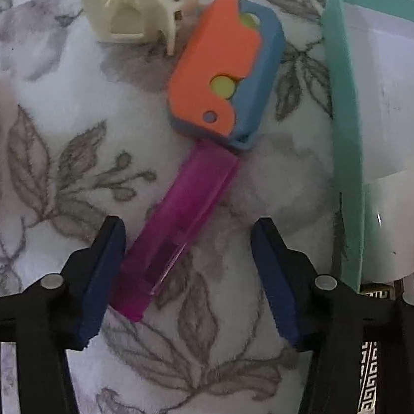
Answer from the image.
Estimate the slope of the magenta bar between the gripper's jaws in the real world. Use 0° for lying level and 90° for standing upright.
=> 1 degree
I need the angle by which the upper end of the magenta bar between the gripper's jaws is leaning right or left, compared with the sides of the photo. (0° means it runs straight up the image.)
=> right by 33 degrees
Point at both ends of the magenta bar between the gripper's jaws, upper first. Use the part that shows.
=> column 223, row 147 and column 116, row 311
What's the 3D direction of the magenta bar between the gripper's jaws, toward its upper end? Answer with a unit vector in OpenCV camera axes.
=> [0.52, -0.85, 0.09]
